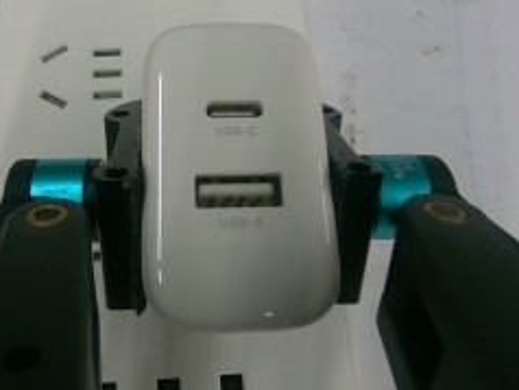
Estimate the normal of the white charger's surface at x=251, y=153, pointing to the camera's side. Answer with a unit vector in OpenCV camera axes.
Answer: (0.13, -0.34, -0.93)
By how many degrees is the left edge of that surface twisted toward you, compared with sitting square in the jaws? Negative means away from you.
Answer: -2
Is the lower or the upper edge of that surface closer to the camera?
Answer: Lower.
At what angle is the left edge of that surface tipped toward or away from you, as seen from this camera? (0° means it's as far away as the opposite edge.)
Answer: 7 degrees toward.
